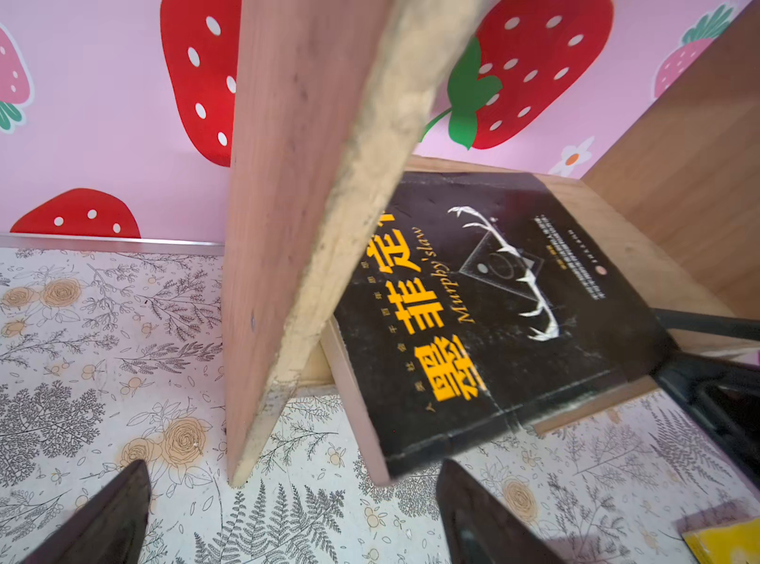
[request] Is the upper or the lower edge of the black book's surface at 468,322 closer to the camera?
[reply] lower
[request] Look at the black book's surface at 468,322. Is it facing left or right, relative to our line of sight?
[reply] right
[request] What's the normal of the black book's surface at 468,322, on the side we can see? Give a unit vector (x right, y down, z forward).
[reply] [0.41, -0.60, -0.69]
